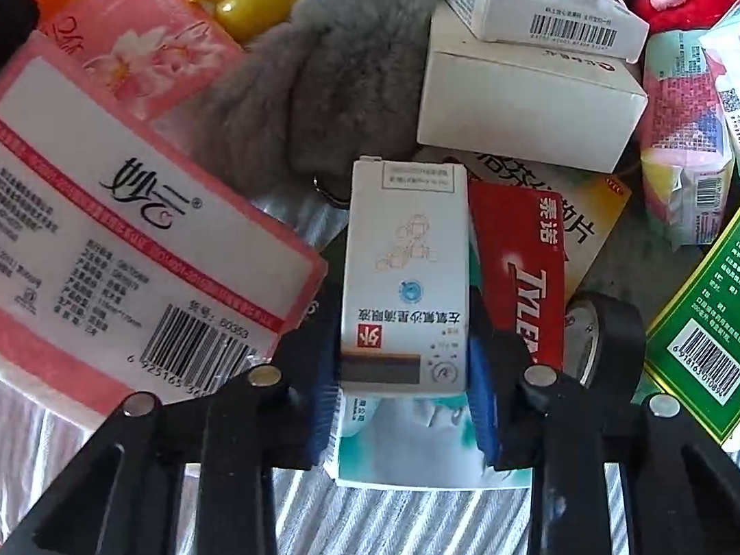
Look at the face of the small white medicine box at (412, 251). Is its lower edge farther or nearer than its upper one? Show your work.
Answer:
Normal (right, down, forward): (0.01, -0.23, -0.97)
Result: Nearer.
